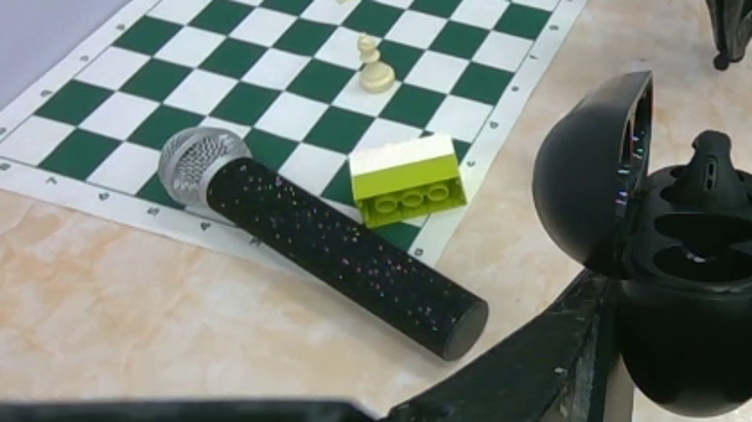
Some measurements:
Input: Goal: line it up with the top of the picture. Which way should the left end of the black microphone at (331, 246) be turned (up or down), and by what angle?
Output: turn it 31° down
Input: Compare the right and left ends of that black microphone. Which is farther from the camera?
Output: left
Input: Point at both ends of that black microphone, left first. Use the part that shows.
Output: (163, 145) and (479, 335)
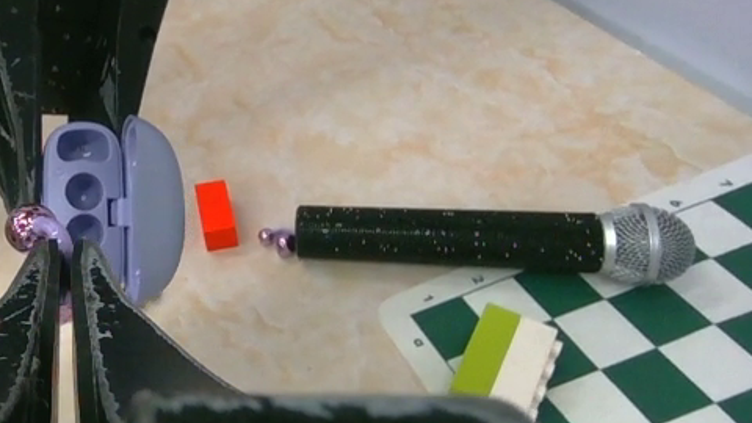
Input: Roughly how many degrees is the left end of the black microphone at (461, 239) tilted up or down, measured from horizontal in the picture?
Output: 2° up
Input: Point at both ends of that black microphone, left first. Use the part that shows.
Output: (279, 232) and (694, 248)
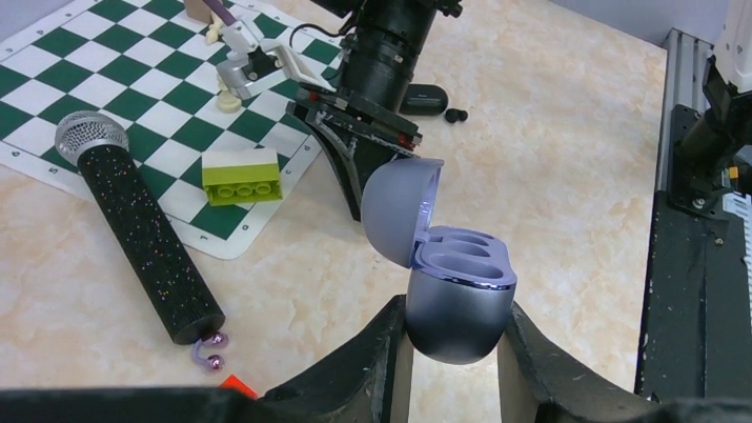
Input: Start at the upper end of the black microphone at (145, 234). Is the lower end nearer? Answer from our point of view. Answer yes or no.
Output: yes
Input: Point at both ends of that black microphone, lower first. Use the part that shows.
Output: (206, 339) and (73, 112)
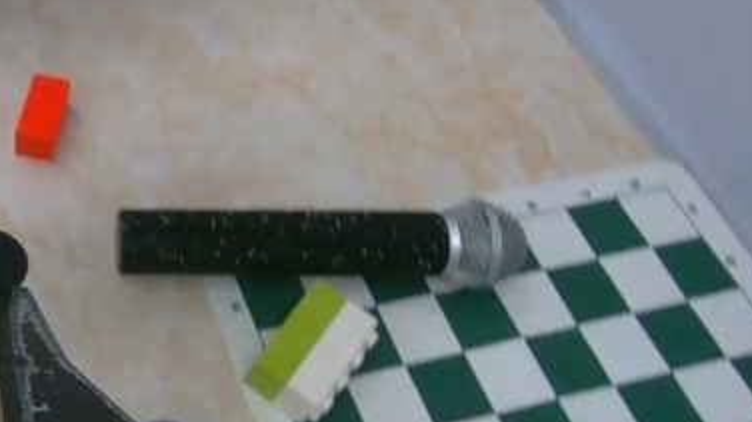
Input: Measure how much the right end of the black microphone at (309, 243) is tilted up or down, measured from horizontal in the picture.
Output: 0°
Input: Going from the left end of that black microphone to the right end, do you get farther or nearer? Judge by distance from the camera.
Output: farther
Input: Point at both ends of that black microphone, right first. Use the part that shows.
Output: (527, 244) and (118, 243)
